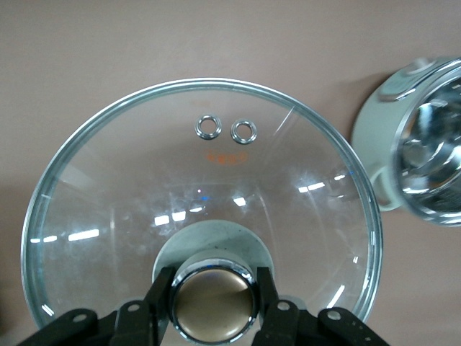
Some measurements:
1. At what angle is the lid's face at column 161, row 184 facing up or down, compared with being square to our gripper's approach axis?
down by 4°
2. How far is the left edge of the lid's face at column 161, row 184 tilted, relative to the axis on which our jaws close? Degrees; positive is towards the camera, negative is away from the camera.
7
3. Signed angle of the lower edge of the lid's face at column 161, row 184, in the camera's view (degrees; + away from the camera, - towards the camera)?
11
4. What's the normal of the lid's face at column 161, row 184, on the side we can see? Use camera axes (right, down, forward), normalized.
x=0.12, y=0.15, z=-0.98
